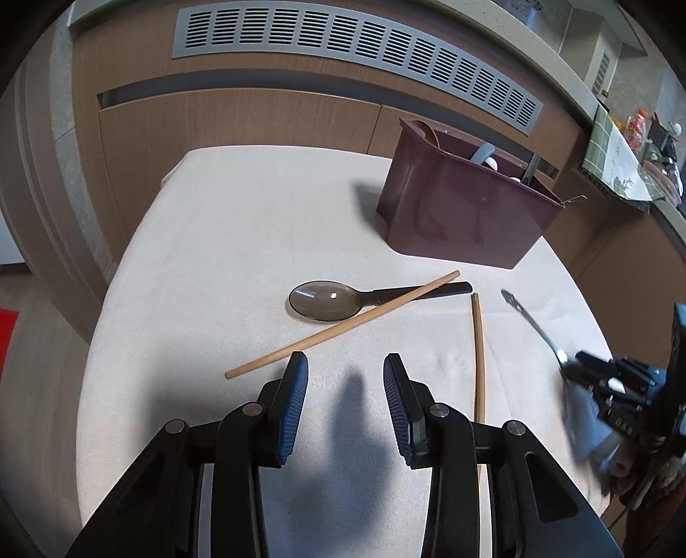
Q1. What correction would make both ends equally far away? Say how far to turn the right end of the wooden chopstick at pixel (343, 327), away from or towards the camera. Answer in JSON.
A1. {"turn": "towards", "degrees": 32}

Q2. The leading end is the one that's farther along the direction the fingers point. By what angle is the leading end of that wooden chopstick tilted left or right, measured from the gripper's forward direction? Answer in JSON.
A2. {"direction": "right", "degrees": 58}

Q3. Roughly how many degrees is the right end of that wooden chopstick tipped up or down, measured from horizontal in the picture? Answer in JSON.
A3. {"direction": "up", "degrees": 24}

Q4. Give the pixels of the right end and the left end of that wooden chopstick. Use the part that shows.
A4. (459, 272) and (225, 376)

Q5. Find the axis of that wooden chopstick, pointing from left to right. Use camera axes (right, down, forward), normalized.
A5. (0.83, -0.29, 0.47)

